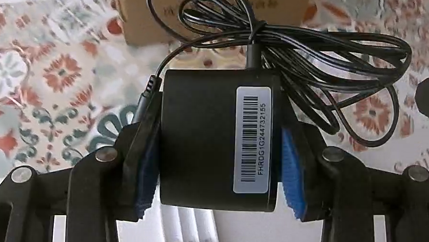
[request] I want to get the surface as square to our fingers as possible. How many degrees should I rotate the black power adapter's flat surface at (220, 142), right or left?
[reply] Turn it 7 deg right
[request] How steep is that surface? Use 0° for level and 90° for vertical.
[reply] 28 deg
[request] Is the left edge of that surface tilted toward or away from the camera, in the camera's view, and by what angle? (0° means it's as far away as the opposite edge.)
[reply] 5 deg away
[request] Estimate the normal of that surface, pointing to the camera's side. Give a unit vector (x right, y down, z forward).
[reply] (-0.10, 0.02, -0.99)
